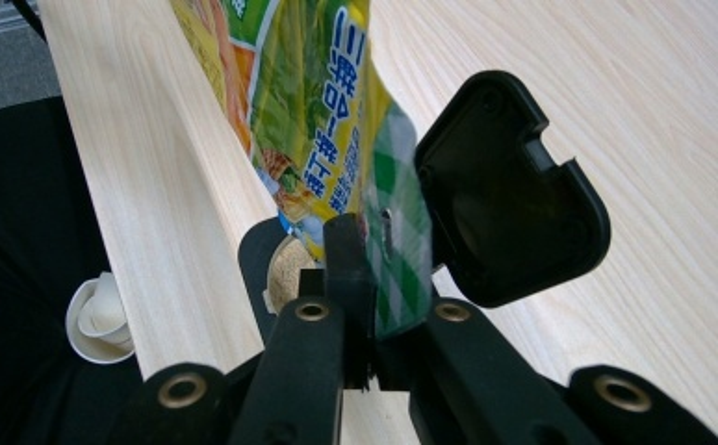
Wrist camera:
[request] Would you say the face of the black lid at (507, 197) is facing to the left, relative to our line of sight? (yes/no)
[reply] yes
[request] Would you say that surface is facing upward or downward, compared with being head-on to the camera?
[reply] down
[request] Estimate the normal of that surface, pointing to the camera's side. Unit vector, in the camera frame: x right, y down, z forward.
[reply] [-0.89, 0.23, -0.39]
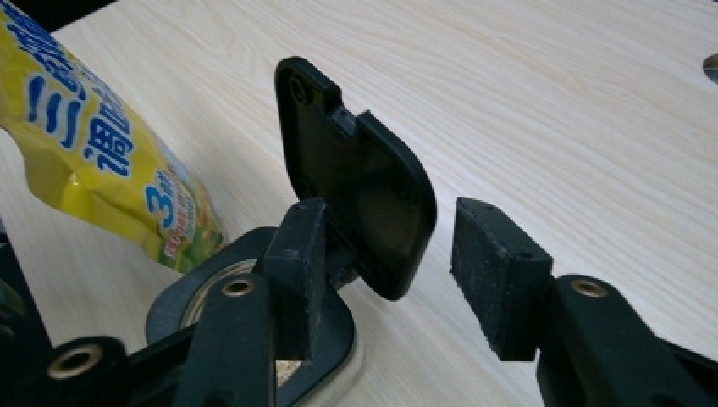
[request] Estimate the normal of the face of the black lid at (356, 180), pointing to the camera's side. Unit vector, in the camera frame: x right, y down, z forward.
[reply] [-0.80, 0.46, -0.39]
